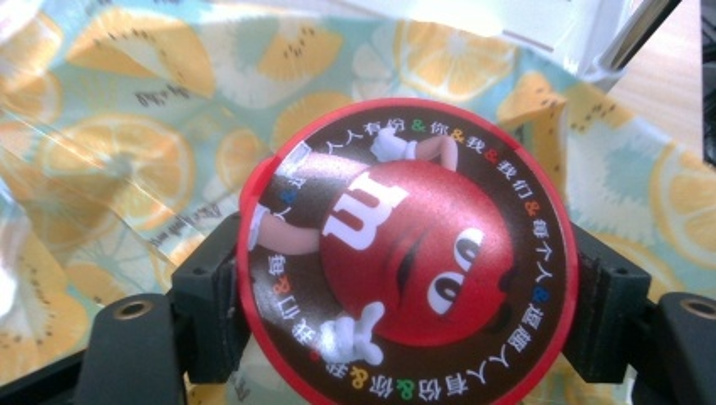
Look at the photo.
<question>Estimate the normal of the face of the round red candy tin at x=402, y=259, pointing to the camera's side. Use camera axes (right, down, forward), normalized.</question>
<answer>(0.01, -0.24, -0.97)</answer>
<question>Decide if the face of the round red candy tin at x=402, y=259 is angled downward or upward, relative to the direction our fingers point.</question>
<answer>Upward.</answer>
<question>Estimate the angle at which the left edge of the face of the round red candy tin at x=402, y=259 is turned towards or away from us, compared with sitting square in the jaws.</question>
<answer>0°.</answer>
